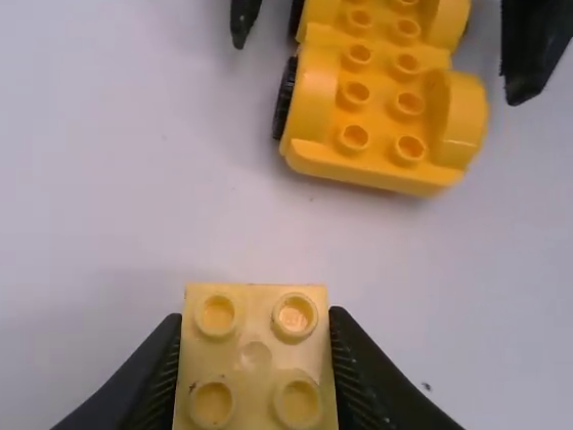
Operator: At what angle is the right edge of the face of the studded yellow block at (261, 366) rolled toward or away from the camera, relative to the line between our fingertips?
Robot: Away by 3°.
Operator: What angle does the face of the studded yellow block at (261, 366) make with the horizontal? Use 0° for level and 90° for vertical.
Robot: 4°.
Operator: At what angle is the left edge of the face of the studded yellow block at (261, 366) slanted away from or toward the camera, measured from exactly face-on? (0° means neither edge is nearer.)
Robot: Toward by 3°.
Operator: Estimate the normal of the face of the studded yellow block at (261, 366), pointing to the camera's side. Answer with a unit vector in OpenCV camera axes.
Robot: (0.12, -0.37, -0.92)
